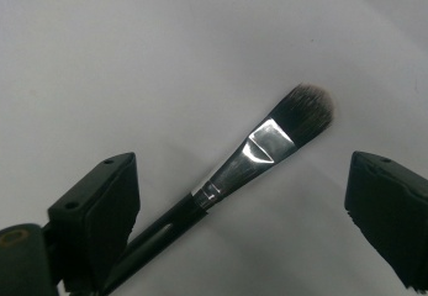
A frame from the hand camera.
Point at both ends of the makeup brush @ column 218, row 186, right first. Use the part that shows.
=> column 327, row 94 and column 98, row 287
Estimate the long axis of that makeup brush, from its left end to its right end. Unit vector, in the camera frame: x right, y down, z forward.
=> x=0.76, y=-0.65, z=-0.07
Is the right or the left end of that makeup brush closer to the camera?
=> the right end
